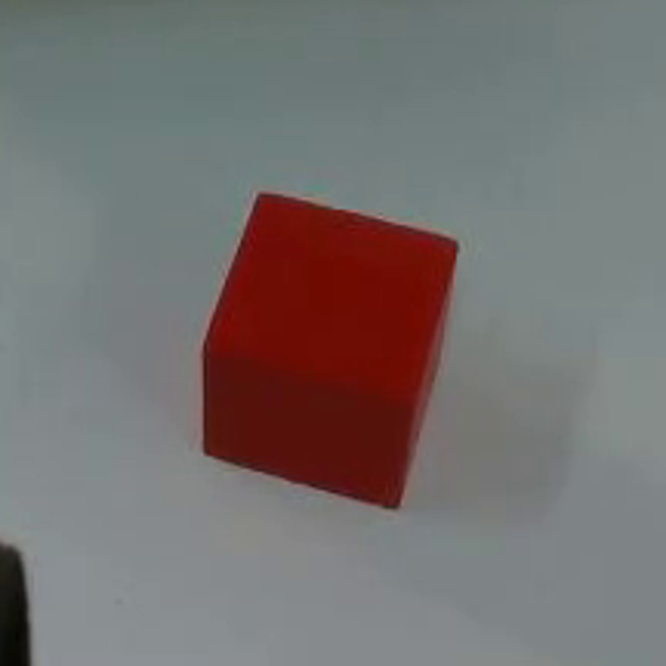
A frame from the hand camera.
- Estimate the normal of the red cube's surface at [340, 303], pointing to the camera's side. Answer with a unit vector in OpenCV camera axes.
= [0.05, -0.59, -0.81]
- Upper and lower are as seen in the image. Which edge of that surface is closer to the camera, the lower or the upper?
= lower
